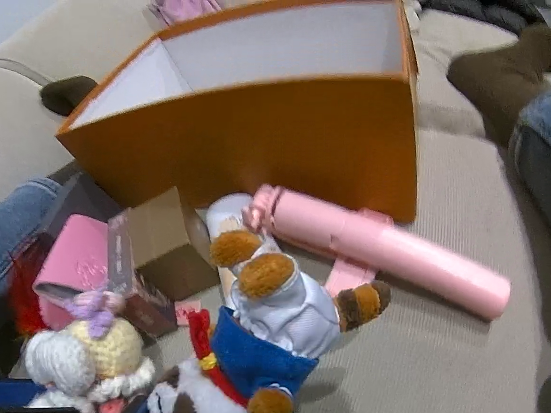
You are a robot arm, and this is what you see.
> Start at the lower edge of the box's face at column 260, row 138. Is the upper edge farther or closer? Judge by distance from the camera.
closer
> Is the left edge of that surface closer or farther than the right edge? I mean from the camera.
farther
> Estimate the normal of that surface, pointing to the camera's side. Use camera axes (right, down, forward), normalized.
(-0.31, 0.75, -0.58)
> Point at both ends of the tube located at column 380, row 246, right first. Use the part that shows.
column 507, row 303 and column 246, row 202
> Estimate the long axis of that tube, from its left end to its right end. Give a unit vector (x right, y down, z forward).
(0.88, 0.25, -0.39)
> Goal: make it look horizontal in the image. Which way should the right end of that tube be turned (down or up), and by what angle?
turn it 21 degrees up
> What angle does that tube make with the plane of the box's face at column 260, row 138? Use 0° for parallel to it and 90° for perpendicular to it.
9 degrees
